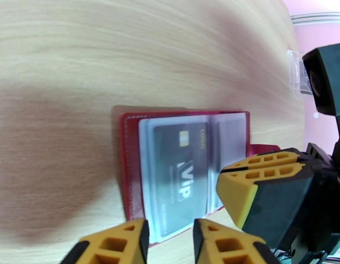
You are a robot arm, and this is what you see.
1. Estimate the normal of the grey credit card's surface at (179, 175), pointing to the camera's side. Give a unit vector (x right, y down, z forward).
(0.61, 0.05, -0.79)
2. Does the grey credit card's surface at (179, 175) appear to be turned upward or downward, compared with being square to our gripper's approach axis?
Upward
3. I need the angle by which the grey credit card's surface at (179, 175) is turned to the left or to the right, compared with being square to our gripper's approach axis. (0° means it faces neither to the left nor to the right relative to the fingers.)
To the right by 39°
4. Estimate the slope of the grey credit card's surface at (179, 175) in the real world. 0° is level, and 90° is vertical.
0°
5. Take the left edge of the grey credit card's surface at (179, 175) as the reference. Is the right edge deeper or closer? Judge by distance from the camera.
Deeper
